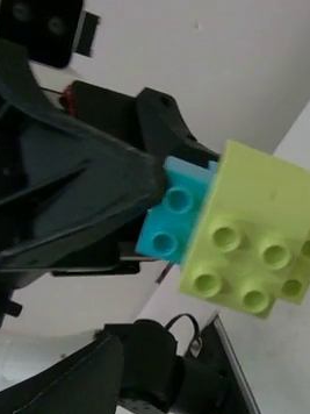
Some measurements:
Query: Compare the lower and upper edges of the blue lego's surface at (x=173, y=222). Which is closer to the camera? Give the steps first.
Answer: Normal (right, down, forward): (-0.13, 0.23, -0.96)
Result: upper
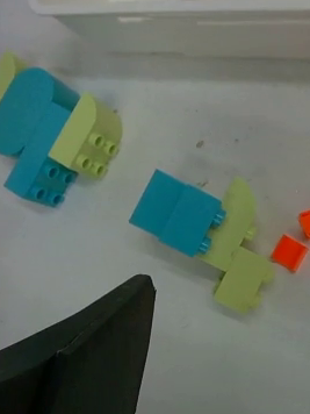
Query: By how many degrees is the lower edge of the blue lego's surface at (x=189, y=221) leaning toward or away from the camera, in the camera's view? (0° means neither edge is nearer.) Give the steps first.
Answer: Normal (right, down, forward): (-0.13, -0.06, -0.99)
Result: toward by 2 degrees
